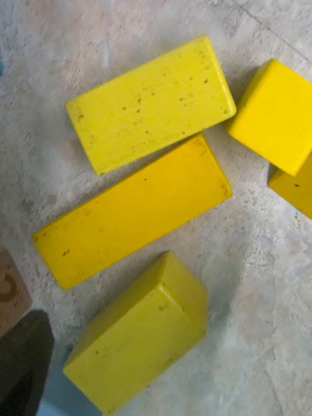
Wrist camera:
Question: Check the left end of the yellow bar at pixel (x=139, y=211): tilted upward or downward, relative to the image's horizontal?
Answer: down

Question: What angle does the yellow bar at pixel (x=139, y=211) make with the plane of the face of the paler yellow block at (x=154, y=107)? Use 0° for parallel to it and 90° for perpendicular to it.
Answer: 1°

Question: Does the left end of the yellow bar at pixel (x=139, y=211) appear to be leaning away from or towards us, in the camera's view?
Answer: away

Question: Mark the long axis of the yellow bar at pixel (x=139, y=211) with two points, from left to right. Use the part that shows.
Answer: (x=46, y=268) and (x=218, y=162)

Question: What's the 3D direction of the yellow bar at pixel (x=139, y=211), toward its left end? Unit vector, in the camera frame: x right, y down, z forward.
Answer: x=-0.82, y=0.46, z=0.34

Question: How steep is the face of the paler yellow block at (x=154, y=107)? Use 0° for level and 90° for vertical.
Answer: 2°

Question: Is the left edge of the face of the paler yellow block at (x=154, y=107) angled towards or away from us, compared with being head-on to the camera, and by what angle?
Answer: 11° away

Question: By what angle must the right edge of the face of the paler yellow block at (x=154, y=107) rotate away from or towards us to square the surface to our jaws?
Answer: turn it 3° away from us

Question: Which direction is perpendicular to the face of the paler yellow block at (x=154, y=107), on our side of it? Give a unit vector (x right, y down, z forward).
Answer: x=-0.19, y=0.37, z=-0.91

